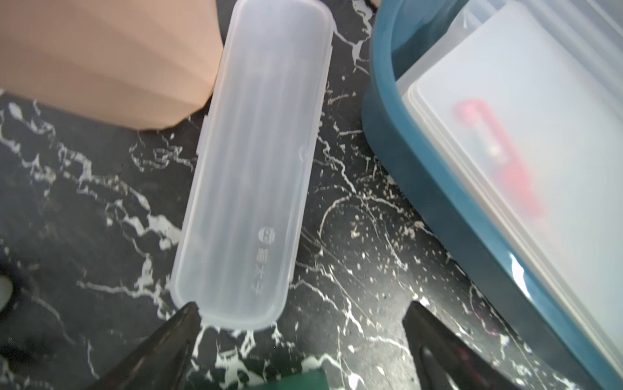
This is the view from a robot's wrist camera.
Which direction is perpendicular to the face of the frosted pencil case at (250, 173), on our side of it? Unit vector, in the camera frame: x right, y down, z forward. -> [-0.01, -0.10, -1.00]
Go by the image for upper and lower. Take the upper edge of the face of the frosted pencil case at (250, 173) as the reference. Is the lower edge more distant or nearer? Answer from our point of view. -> nearer
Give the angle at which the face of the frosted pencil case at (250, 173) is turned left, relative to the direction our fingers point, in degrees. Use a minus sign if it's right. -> 3
